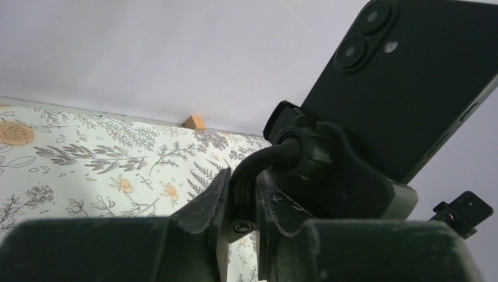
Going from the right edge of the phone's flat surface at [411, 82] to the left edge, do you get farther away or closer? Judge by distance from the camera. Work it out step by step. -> Normal (right, down, forward): (-0.77, -0.12, -0.63)
Result: farther away
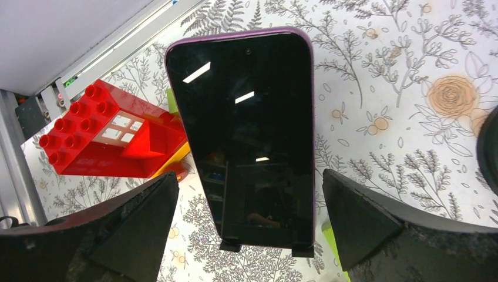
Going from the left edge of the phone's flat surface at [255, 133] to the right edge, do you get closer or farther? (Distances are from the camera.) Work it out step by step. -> Normal (right, down, forward): (-0.18, 0.55, -0.82)
Result: closer
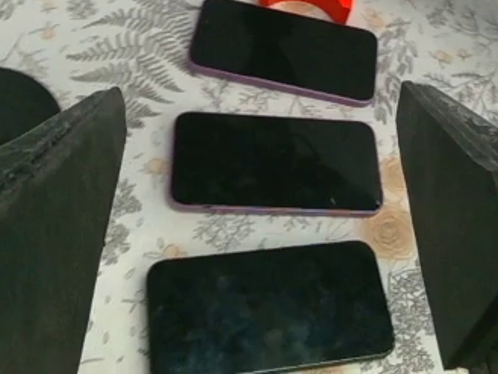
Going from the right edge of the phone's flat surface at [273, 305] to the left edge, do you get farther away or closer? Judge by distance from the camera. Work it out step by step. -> Normal (right, down, forward): (0.13, -0.37, -0.92)
Result: closer
